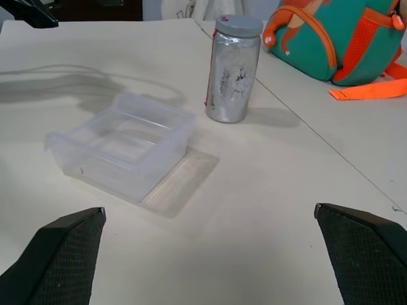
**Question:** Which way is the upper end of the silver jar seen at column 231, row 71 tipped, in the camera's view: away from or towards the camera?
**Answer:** Towards.

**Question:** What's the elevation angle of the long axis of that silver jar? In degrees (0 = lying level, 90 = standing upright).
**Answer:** 86 degrees.

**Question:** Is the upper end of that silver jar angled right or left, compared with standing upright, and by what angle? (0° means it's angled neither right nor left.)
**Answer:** Right by 2 degrees.

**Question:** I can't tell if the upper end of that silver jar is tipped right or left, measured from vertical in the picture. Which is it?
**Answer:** Right.

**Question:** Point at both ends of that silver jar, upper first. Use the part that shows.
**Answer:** column 243, row 16 and column 221, row 122

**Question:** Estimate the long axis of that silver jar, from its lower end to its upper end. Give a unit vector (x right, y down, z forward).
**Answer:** (0.14, -0.83, -0.54)

